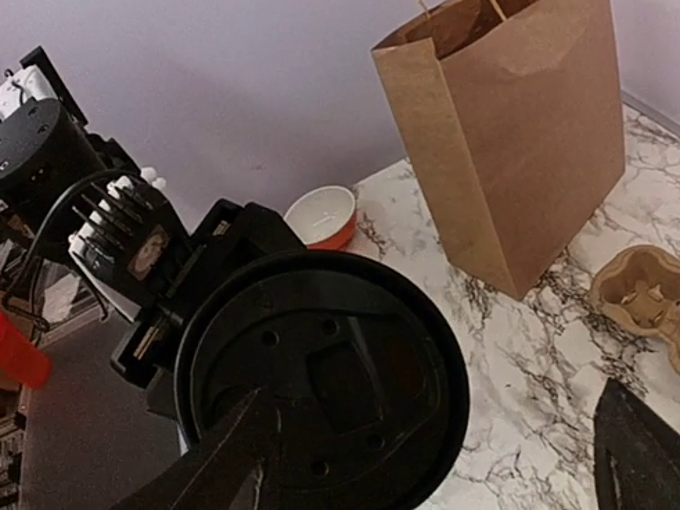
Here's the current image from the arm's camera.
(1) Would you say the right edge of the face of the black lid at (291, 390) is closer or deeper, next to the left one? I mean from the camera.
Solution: Closer
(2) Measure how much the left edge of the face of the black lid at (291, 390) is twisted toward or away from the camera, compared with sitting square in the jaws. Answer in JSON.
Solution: {"direction": "toward", "degrees": 4}
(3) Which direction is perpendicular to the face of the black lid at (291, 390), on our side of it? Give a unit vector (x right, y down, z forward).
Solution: x=-0.12, y=-0.27, z=-0.96
